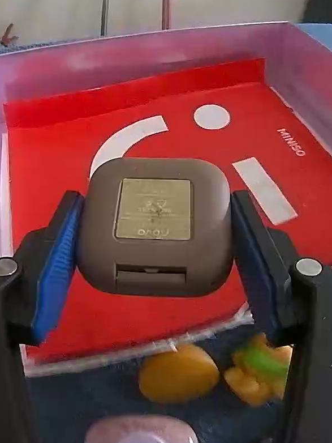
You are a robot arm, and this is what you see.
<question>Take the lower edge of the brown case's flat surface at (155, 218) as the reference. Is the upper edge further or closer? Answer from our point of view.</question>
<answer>further</answer>
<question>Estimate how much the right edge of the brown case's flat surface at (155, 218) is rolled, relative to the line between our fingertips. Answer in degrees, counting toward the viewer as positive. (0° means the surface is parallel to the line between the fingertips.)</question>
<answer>3</answer>
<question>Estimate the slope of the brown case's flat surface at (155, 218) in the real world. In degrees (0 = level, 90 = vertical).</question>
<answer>8 degrees</answer>
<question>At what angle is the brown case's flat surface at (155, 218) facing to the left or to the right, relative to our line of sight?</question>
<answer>2 degrees left</answer>
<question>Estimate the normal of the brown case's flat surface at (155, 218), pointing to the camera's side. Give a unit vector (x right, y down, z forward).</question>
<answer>(-0.01, -0.44, -0.90)</answer>
